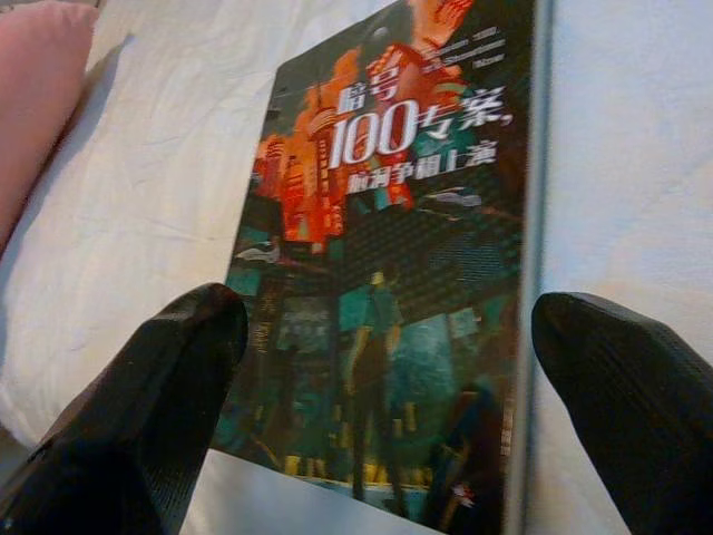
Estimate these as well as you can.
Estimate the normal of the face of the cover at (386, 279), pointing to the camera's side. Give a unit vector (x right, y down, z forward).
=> (-0.66, -0.26, -0.71)
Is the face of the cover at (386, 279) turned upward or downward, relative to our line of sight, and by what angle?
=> 18° up
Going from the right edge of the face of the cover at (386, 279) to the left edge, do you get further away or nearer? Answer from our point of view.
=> Further away
